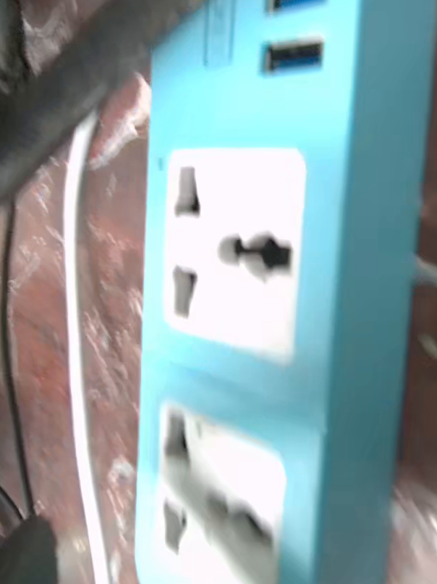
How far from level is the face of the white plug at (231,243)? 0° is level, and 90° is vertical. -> 3°
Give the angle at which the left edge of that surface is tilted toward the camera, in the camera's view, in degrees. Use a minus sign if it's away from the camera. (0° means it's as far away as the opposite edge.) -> -39
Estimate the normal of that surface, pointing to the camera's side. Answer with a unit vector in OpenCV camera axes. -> [-0.65, 0.09, -0.76]
